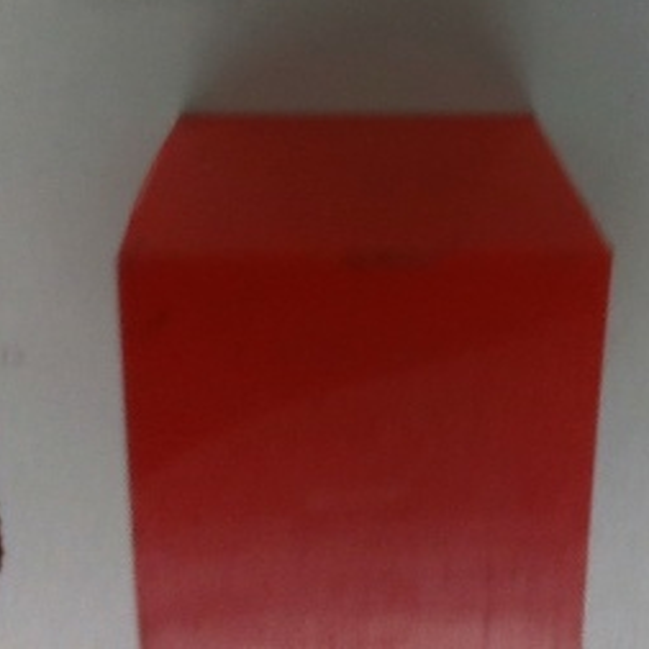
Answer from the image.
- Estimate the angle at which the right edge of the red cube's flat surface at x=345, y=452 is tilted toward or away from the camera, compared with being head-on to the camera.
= Away by 3°
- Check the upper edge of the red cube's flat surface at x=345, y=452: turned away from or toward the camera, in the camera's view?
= Toward
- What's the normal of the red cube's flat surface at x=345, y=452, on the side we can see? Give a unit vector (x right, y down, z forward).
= x=0.02, y=0.39, z=-0.92
